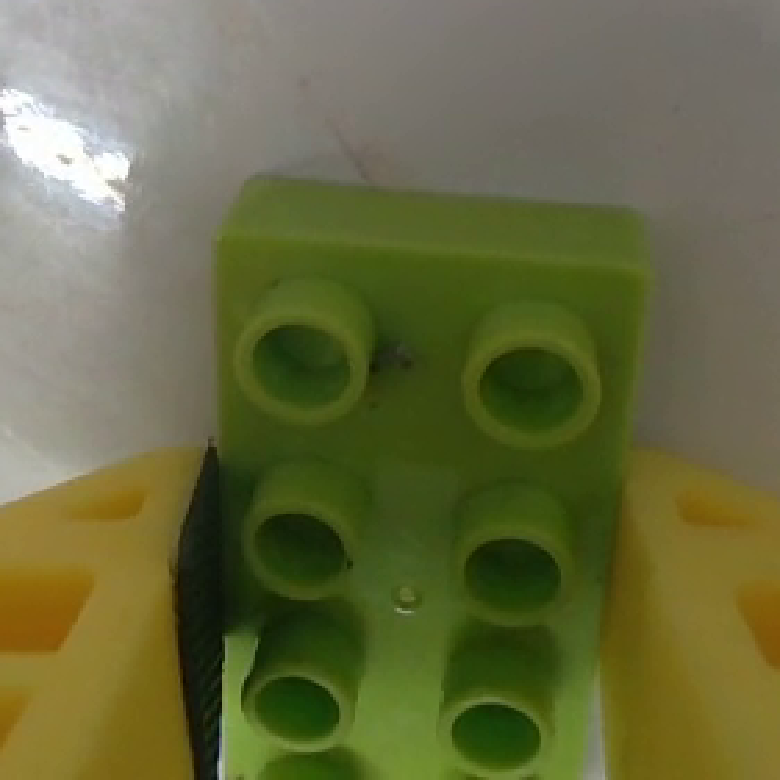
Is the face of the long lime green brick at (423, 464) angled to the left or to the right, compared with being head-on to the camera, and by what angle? 6° left
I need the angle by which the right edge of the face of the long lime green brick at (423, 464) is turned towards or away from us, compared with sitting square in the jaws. 6° towards
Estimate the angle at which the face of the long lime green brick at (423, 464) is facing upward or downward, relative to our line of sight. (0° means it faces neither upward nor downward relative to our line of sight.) 35° down
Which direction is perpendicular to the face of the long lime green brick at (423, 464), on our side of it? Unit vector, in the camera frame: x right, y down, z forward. (-0.12, 0.52, -0.84)
